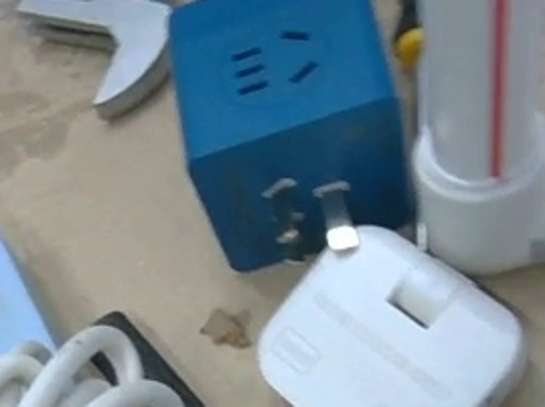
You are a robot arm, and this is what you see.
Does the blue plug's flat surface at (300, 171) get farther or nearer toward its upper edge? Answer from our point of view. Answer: nearer
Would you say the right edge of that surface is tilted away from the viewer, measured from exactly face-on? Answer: yes
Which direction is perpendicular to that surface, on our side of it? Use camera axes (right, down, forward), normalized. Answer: x=0.14, y=0.76, z=-0.64
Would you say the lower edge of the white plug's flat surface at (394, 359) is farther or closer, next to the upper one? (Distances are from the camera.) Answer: closer
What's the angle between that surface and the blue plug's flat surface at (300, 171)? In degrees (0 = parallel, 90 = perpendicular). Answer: 78°
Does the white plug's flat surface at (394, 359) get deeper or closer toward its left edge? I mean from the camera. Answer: deeper
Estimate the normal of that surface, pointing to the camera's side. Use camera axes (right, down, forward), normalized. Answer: x=-0.32, y=-0.40, z=-0.86
